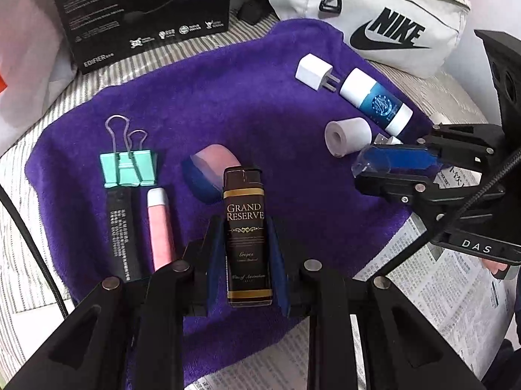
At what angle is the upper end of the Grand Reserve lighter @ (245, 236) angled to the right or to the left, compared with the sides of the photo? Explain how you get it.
Ends: upper (241, 165); lower (250, 307)
Result: To the left by 4°
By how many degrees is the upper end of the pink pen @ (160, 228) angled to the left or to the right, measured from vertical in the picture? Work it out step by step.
Ends: upper (155, 187); lower (166, 269)
Result: To the left by 8°
